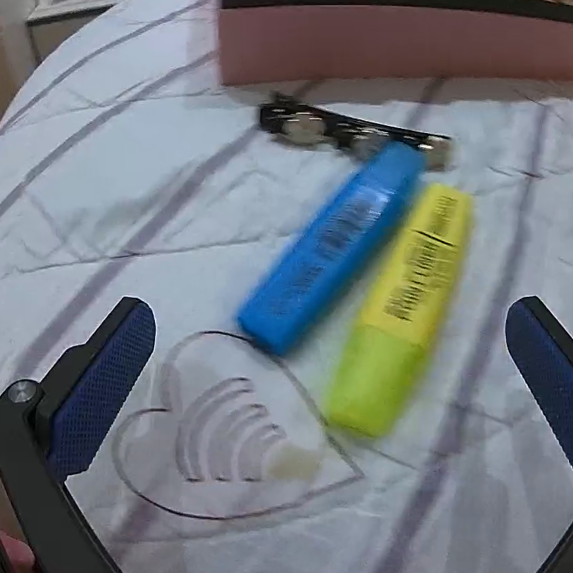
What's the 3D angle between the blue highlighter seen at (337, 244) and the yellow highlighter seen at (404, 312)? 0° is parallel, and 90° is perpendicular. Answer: 9 deg.
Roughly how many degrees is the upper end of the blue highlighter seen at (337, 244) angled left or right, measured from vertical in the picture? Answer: Right by 39 deg.
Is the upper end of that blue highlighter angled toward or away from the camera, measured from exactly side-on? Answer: Away.
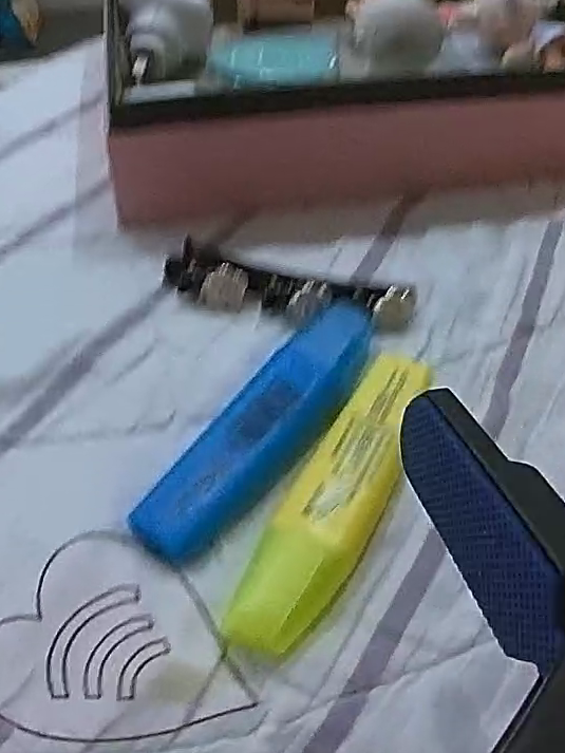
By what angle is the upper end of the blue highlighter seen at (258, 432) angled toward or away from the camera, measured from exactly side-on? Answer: Away by 27 deg.
